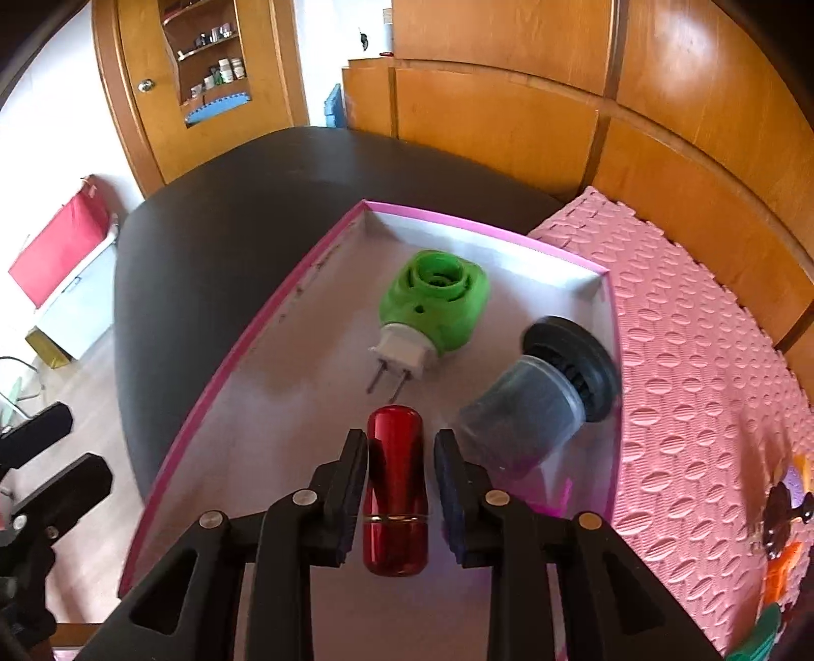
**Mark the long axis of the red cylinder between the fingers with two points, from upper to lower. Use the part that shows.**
(398,405) and (391,576)

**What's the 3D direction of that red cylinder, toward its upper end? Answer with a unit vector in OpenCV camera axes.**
[0.02, -0.87, 0.48]

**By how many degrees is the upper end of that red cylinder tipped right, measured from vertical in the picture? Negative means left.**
2

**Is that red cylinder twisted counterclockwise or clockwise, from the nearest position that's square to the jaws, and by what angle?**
2° clockwise

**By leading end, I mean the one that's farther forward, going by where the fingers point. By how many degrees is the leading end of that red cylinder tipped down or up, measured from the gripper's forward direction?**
51° up

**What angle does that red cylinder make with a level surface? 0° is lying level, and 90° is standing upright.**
9°

